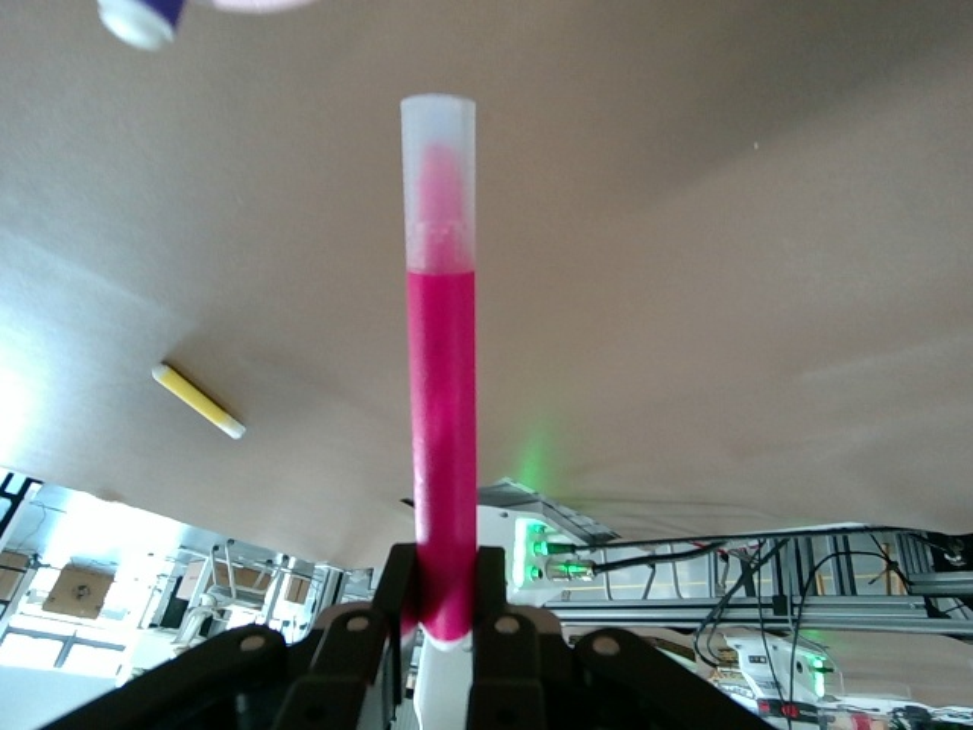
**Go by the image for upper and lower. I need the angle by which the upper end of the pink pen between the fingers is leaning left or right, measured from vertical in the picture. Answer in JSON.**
{"direction": "left", "degrees": 1}

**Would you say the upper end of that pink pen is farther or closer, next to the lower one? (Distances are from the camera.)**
closer

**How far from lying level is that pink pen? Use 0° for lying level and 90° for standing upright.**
43 deg

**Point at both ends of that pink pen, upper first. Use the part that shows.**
(436, 95) and (446, 647)

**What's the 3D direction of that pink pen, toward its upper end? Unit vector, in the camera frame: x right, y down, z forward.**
[0.00, -0.96, -0.26]

